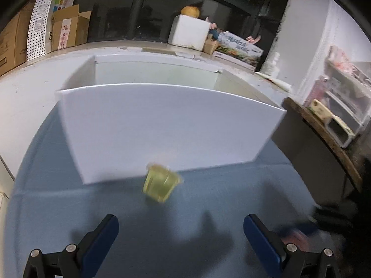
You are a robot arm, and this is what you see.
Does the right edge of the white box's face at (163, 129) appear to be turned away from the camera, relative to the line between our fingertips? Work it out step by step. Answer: Normal (right, down, forward): (0.35, 0.64, -0.68)
Line between the fingertips: (1.00, 0.01, 0.03)
Result: Yes.
